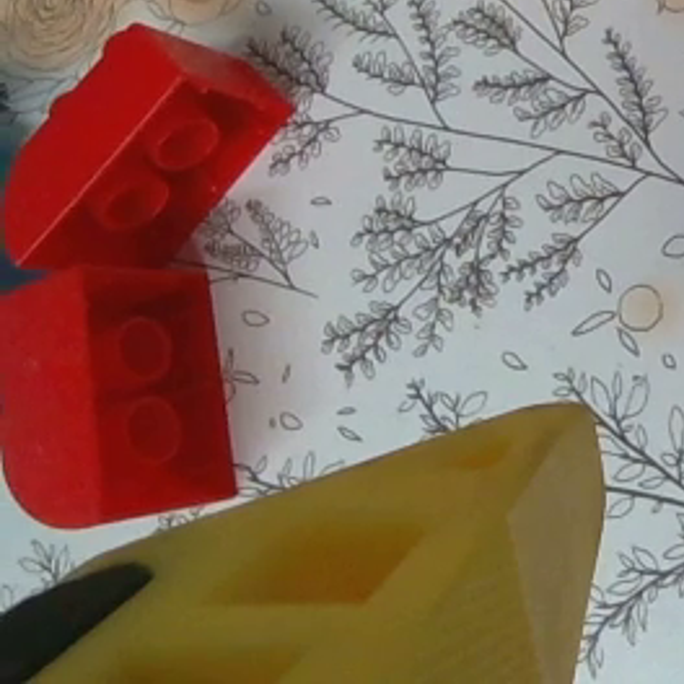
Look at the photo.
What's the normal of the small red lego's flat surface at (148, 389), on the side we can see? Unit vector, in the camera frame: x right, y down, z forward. (0.74, -0.27, -0.61)
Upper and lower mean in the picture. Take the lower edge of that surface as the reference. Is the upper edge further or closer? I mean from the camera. Further
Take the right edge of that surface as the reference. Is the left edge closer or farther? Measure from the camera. Closer
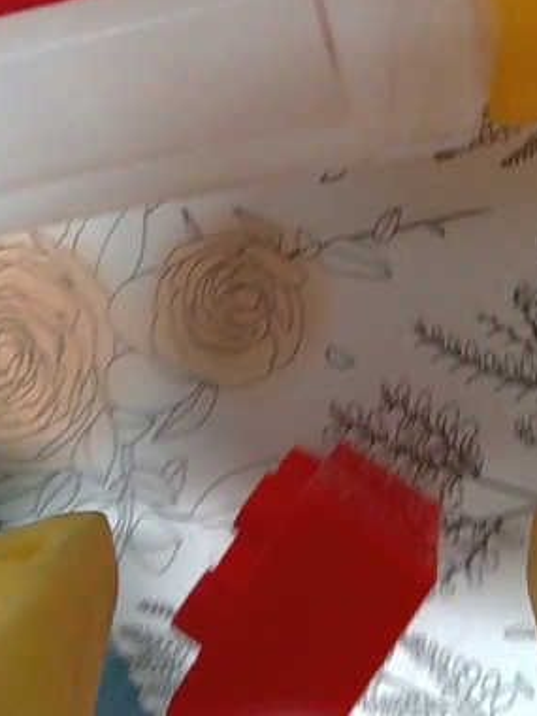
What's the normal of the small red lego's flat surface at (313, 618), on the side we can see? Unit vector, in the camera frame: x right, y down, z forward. (-0.26, 0.06, -0.96)
